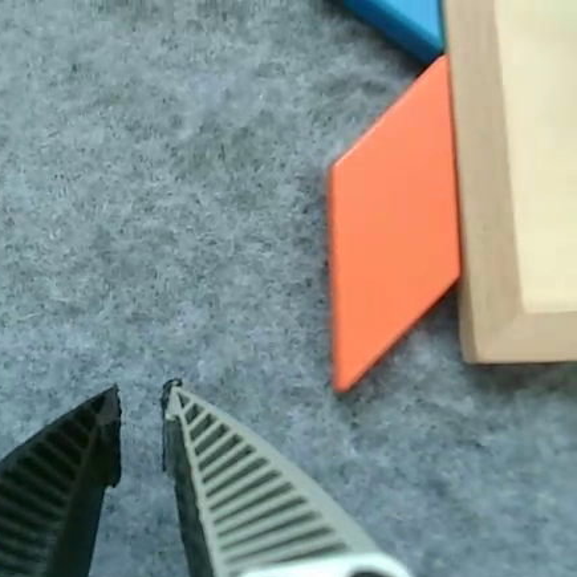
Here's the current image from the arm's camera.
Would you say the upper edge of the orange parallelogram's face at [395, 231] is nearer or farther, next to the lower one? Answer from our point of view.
farther
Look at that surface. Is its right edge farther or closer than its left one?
farther
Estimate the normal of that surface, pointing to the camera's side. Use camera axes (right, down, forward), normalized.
[0.08, -0.17, -0.98]
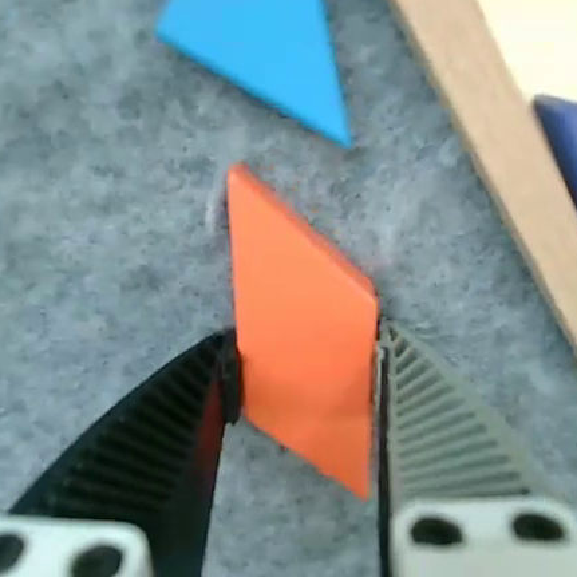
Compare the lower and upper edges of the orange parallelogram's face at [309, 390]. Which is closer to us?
the upper edge
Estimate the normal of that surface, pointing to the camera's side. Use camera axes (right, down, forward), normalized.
[-0.14, 0.41, -0.90]
